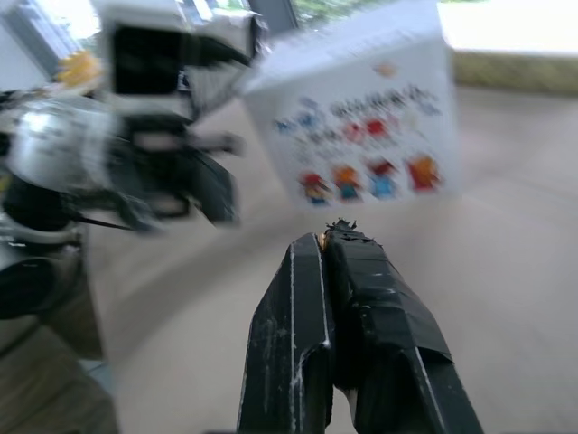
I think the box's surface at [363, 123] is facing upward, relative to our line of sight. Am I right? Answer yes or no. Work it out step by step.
Normal (right, down, forward): (-0.24, 0.66, -0.71)
Result: No
